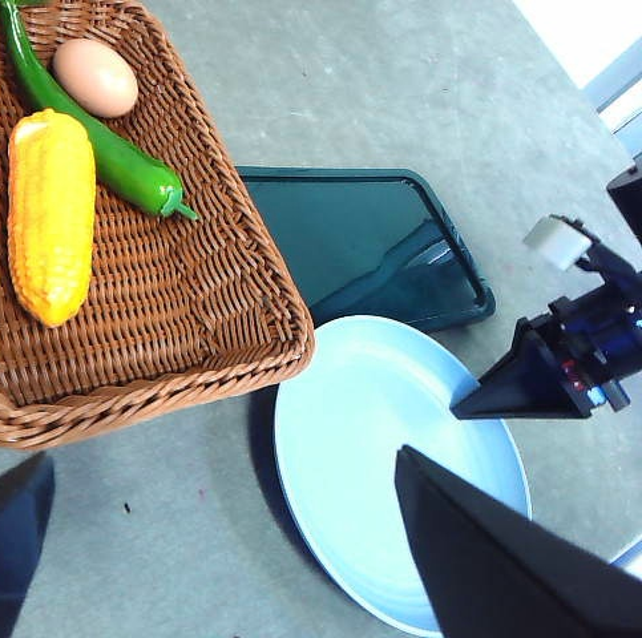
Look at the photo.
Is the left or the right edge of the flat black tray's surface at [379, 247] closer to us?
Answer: left
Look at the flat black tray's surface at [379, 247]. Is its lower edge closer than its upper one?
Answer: yep
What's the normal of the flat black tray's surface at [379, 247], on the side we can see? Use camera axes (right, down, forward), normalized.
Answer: x=0.55, y=-0.48, z=-0.68
